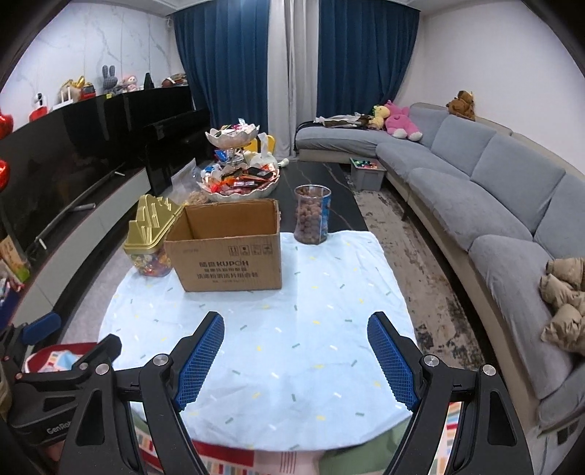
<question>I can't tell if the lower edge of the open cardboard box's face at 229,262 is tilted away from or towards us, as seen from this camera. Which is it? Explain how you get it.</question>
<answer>Normal (right, down, forward): x=0.06, y=0.60, z=-0.80
Result: away</answer>
